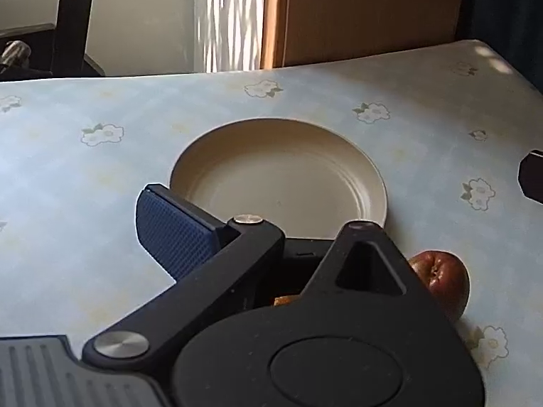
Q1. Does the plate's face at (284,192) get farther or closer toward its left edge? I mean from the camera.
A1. closer

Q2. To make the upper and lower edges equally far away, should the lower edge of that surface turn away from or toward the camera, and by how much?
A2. turn it away from the camera by 45 degrees

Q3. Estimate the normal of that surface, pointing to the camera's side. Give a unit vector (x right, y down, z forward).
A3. (0.14, -0.68, -0.72)

